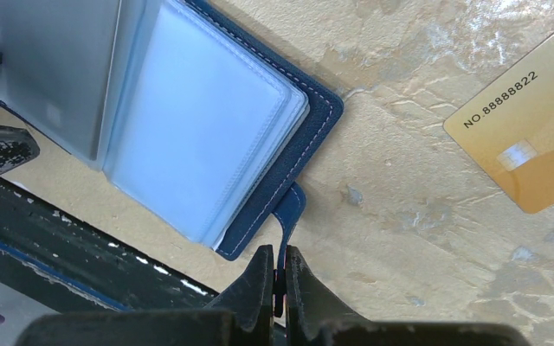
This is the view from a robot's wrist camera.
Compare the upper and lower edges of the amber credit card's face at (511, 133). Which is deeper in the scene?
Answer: Lower.
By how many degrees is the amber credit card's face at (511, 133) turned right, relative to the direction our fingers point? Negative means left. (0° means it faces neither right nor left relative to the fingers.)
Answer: -15
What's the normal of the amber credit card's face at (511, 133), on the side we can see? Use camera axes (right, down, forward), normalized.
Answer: (-0.26, 0.46, -0.85)
